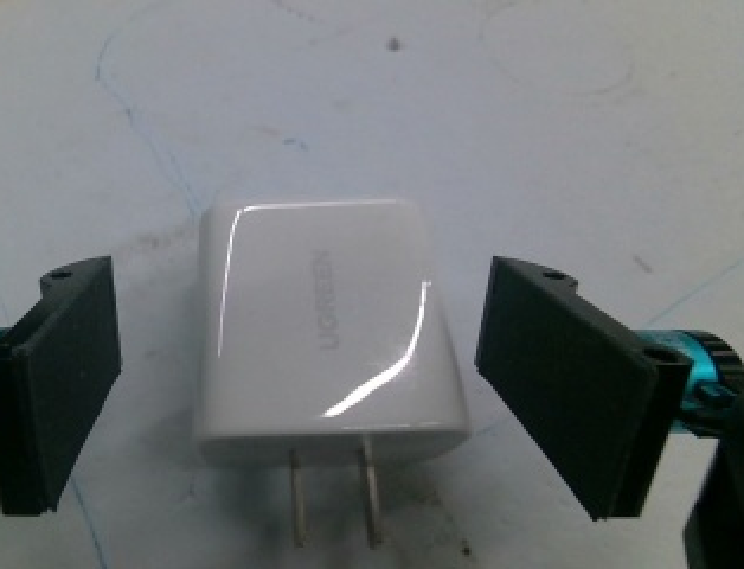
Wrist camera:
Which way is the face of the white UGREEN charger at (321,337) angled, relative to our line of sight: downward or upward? Upward.
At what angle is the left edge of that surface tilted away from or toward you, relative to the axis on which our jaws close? 0 deg.
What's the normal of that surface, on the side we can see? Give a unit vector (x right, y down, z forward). [0.19, -0.49, -0.85]
